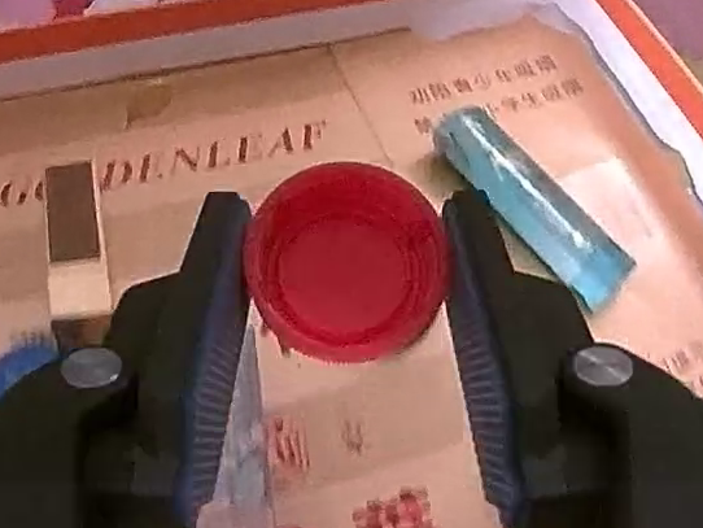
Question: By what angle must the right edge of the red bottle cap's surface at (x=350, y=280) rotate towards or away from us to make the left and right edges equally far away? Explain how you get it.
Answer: Normal (right, down, forward): x=-0.05, y=-0.16, z=-0.99
Result: Turn it 3° away from us

